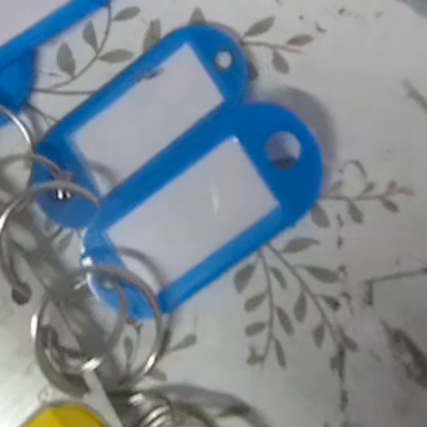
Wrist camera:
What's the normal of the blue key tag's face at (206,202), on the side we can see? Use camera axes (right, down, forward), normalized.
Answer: x=-0.27, y=-0.09, z=-0.96
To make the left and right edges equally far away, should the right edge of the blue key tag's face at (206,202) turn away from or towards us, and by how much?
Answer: turn it away from us by 16°
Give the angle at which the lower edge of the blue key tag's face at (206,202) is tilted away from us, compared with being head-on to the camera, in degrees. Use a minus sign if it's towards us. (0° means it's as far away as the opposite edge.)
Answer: -6
